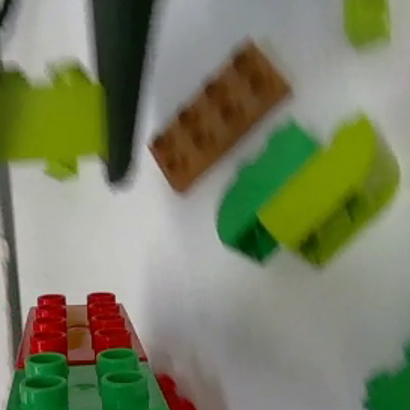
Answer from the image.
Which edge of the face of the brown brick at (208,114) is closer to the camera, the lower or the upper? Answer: the lower edge
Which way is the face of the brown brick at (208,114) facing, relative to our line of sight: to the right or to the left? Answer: to the left
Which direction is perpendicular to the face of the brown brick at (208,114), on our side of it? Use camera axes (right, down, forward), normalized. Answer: x=-0.47, y=-0.26, z=-0.84
